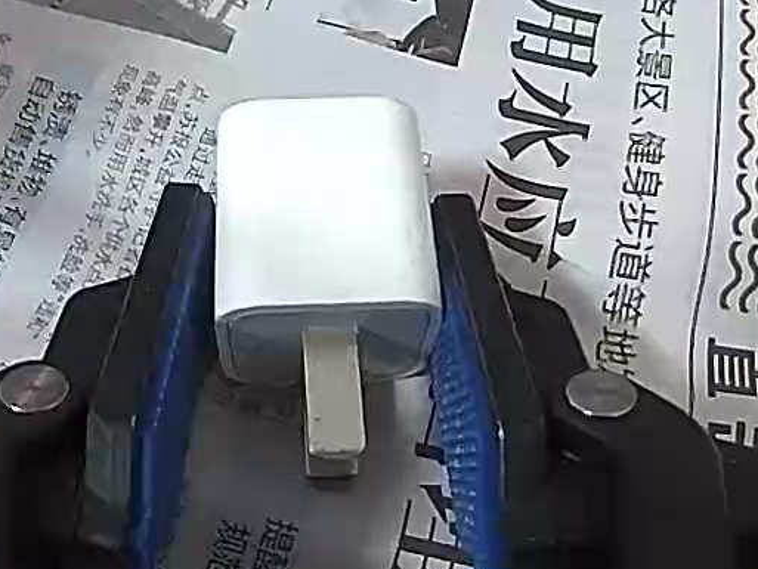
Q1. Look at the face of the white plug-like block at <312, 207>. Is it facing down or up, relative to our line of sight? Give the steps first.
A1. Normal (right, down, forward): (0.04, -0.39, -0.92)
Result: up

